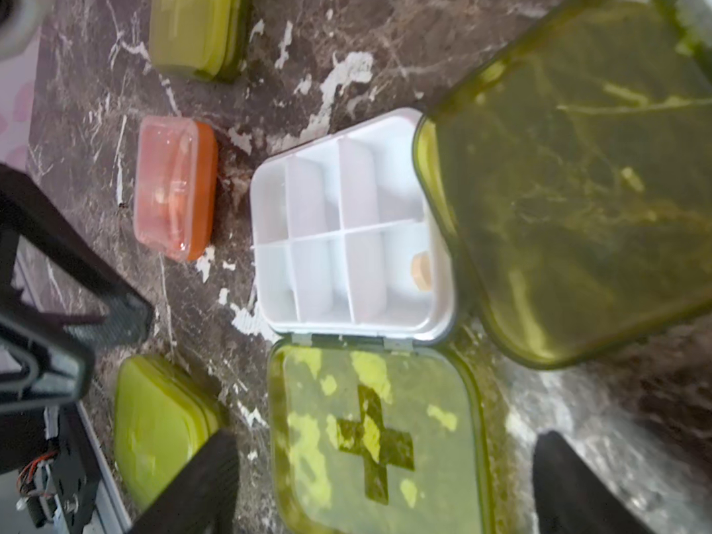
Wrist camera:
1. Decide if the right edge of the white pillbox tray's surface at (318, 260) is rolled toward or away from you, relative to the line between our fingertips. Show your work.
Normal (right, down, forward): (-0.57, 0.06, -0.82)
Line between the fingertips: (1.00, 0.01, -0.06)
Result: toward me
